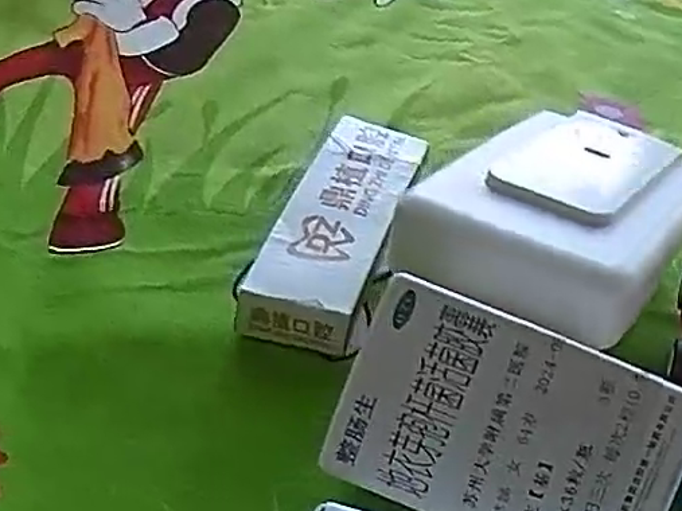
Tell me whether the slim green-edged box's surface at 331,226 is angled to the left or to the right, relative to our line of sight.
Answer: Right.
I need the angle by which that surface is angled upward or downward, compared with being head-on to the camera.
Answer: Up by 49°.
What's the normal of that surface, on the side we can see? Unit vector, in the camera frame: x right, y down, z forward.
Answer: x=0.10, y=-0.73, z=-0.68
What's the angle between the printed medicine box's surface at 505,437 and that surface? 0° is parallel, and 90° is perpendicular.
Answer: 43°.
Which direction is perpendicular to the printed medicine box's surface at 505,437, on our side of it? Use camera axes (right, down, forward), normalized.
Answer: x=-0.33, y=-0.19, z=-0.92
